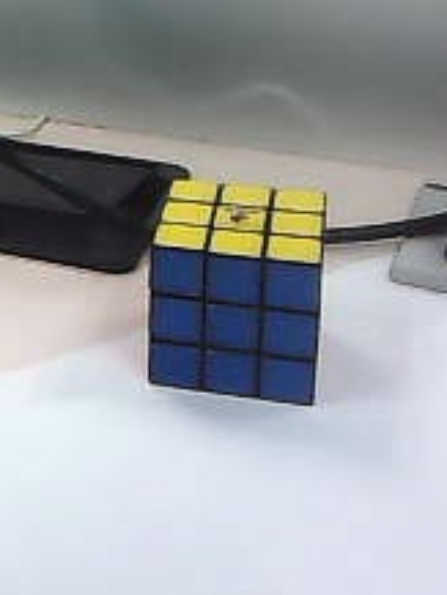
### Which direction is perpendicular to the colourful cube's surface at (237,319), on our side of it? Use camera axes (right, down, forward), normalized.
x=-0.11, y=0.48, z=-0.87

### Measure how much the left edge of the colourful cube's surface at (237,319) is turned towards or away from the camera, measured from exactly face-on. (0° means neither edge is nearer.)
6° away

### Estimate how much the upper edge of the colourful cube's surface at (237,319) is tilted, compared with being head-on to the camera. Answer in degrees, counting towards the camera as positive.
30

